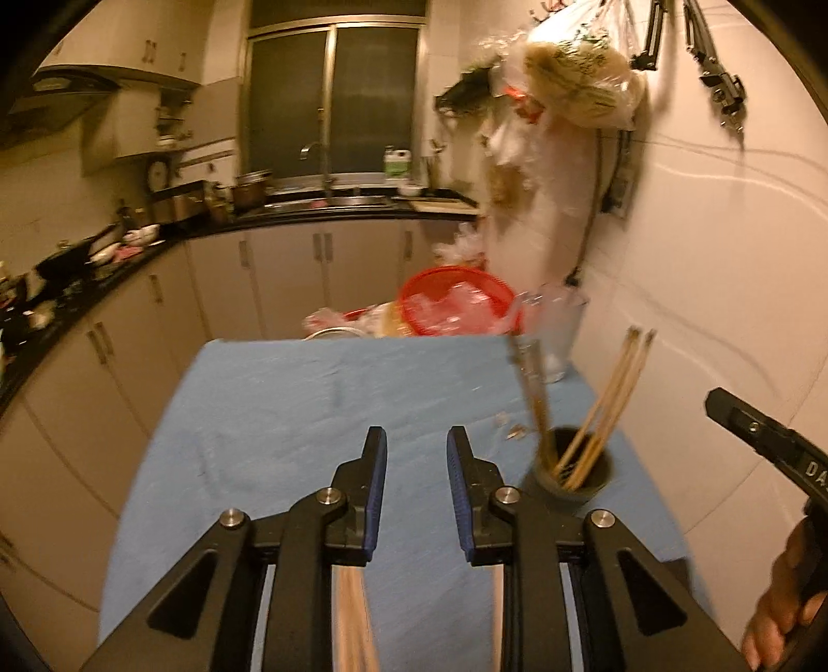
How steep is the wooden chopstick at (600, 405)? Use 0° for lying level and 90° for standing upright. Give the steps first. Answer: Ends: lower (552, 476); upper (640, 329)
Axis, upper to lower (right, down, forward): (-0.48, 0.87, 0.13)
Up: (0.06, -0.84, -0.53)
Result: 56°.
